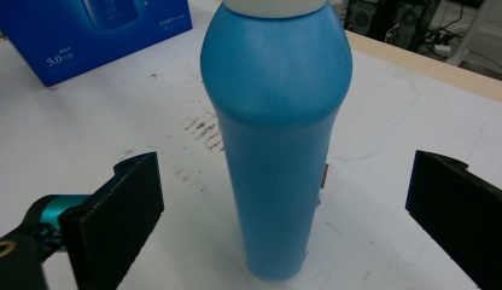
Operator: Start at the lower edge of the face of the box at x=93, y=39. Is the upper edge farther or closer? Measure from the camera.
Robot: closer
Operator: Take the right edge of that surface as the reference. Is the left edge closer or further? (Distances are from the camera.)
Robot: closer
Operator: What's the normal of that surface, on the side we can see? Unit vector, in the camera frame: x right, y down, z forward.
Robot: x=0.62, y=0.46, z=-0.64
